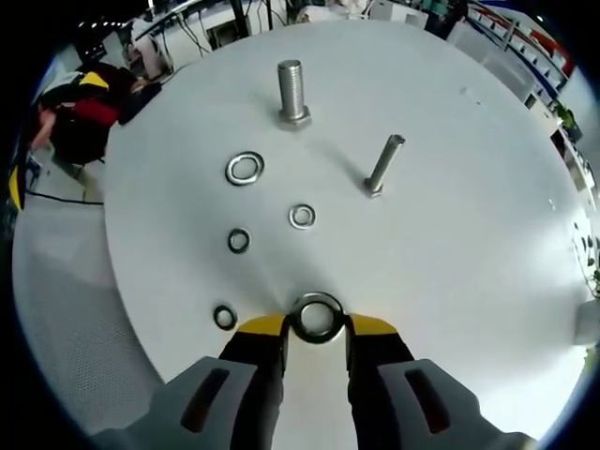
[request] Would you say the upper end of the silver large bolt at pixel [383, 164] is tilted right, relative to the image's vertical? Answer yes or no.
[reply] Yes.
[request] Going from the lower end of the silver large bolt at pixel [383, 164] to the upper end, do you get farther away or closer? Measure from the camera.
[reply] Closer.
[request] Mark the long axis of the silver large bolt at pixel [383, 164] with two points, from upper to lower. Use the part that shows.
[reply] [397, 134] and [368, 195]
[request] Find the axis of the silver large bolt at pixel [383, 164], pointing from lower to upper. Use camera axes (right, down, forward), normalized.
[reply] [-0.08, -0.32, -0.94]
